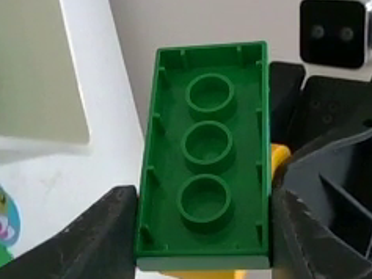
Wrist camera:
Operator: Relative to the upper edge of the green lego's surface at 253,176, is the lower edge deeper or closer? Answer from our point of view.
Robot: closer
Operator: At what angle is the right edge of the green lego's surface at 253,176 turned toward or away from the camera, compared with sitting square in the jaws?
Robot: 5 degrees toward the camera
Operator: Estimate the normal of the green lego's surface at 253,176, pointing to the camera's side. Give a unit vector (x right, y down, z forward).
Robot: [-0.15, -0.58, -0.80]
